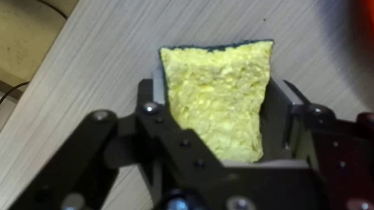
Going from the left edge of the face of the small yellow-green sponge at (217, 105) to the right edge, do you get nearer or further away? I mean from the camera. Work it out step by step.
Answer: Normal (right, down, forward): [0.13, 0.30, -0.94]
Result: Further away.
